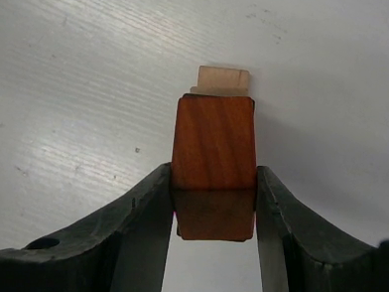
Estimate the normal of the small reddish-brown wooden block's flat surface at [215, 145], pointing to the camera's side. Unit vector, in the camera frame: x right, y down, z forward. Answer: [-0.06, -0.52, -0.85]
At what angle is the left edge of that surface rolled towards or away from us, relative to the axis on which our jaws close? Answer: Towards by 1°.
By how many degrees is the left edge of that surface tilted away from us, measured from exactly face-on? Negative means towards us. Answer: 1
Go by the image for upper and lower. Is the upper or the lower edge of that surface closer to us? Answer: Lower.
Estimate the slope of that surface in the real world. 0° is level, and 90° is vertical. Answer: 39°.
